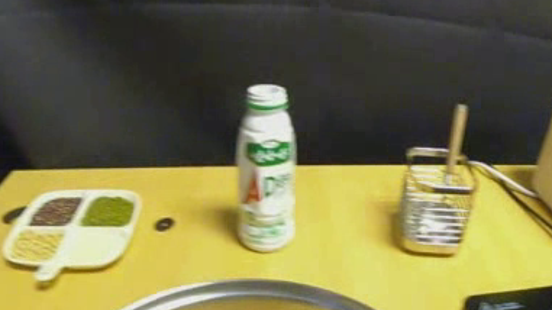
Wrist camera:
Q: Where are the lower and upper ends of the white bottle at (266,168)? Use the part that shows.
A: (266,252) and (267,84)
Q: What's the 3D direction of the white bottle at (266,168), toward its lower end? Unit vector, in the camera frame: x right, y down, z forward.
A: (-0.02, 0.94, 0.34)
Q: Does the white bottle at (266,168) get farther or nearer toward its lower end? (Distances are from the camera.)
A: farther
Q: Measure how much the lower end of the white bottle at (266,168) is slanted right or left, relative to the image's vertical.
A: left by 1°
